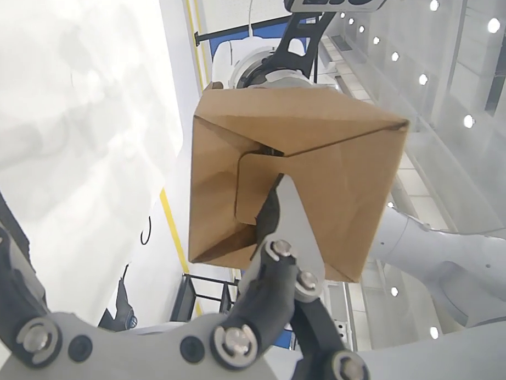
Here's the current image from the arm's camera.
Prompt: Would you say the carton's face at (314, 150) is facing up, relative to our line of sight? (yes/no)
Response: No

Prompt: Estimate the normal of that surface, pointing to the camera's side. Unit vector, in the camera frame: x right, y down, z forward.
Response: x=0.00, y=0.47, z=-0.88

